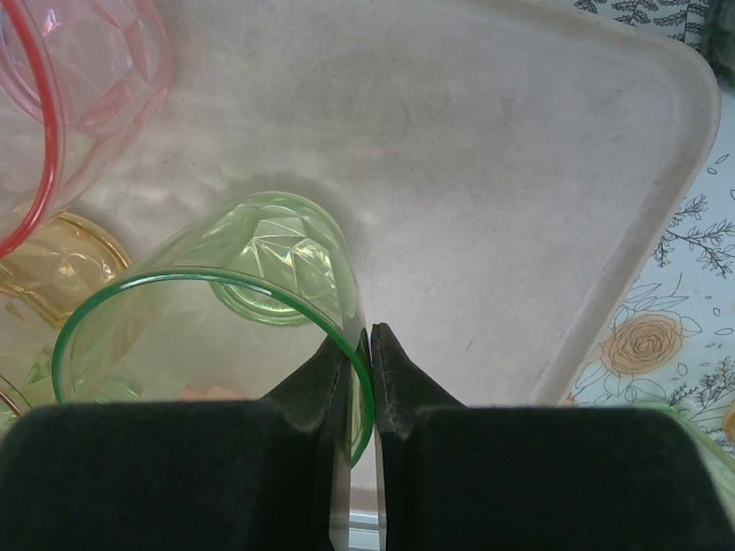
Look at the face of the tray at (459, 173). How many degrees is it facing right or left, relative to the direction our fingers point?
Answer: right by 1 deg
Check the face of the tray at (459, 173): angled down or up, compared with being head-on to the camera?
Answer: down
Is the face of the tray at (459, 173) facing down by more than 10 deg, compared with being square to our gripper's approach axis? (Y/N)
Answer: N
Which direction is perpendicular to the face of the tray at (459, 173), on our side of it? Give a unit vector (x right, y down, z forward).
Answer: [0.01, 0.49, -0.87]
